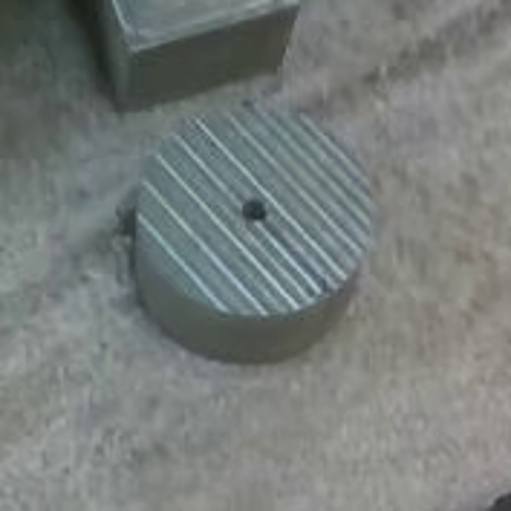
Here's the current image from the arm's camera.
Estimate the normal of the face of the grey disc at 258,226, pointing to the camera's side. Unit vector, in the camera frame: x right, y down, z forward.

[0.08, -0.39, -0.92]

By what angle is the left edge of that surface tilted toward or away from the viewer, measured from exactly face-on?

5 deg toward the viewer

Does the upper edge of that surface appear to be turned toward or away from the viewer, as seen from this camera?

Away from the viewer

